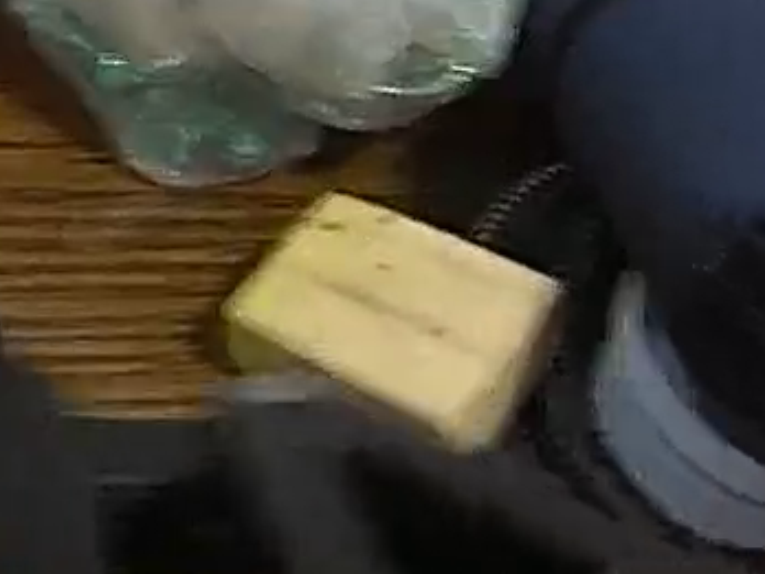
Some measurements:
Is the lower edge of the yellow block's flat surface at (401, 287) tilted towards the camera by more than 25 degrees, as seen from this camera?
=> yes
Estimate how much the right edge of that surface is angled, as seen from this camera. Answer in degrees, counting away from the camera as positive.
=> -3
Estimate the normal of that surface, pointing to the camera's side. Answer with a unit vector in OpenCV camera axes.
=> (-0.05, -0.61, -0.79)
